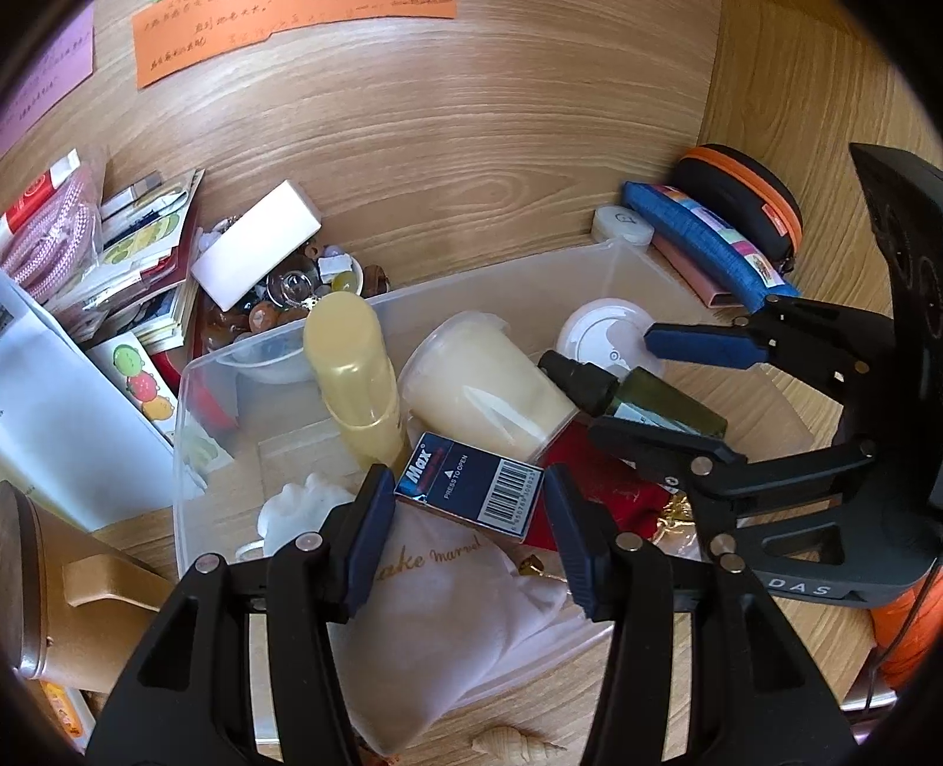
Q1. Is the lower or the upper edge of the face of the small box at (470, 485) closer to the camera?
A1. lower

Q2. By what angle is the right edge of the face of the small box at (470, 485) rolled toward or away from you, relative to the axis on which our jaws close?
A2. 1° toward

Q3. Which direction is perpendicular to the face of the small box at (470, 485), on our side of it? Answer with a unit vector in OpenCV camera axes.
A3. [-0.01, -0.60, -0.80]

